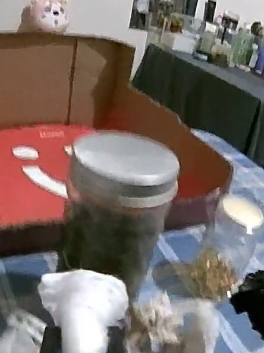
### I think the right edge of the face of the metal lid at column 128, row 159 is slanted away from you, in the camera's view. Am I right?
Yes

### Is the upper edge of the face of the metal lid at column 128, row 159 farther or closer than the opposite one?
Farther

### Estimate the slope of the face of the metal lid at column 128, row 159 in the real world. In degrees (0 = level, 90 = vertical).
2 degrees

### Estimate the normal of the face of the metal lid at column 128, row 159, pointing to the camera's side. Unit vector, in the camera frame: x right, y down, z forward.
x=0.18, y=-0.87, z=-0.46

